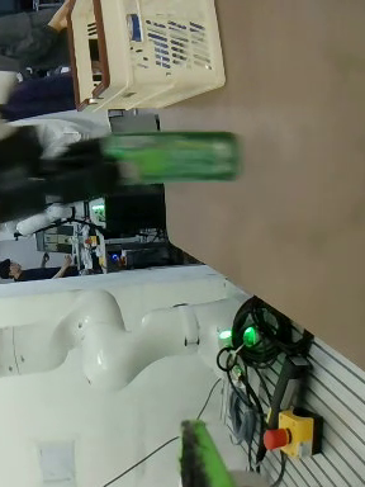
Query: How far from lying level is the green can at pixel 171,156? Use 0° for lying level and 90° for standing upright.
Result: 86 degrees.
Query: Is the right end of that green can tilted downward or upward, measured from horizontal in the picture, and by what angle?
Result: 4 degrees up.
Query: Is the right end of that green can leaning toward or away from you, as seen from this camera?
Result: Away.
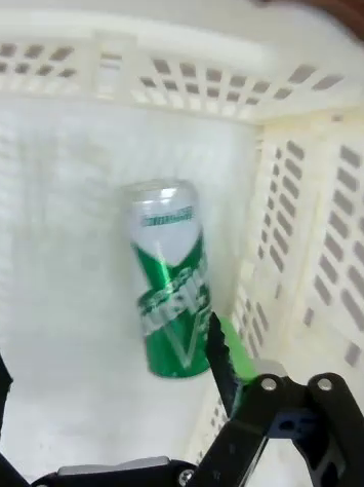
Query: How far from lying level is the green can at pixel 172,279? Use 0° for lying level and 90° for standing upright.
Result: 4 degrees.
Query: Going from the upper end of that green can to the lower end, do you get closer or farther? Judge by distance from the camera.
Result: Farther.
